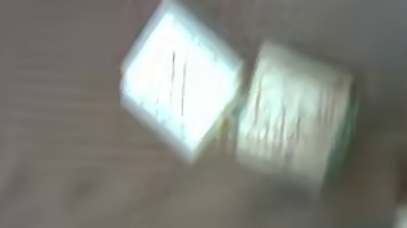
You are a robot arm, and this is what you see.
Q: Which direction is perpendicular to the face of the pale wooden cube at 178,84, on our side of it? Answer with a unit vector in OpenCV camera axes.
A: [-0.43, 0.05, -0.90]
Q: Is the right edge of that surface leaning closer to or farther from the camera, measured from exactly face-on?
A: Closer.
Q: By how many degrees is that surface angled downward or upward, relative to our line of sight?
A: 0 degrees.
